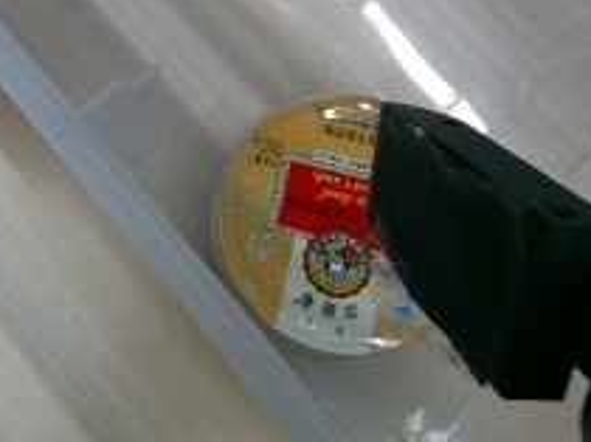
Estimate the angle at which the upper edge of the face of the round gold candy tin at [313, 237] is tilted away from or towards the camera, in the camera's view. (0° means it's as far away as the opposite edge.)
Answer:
1 degree towards
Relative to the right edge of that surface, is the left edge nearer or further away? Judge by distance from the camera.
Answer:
nearer
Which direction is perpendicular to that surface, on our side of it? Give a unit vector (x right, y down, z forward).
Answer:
(0.17, -0.01, -0.99)
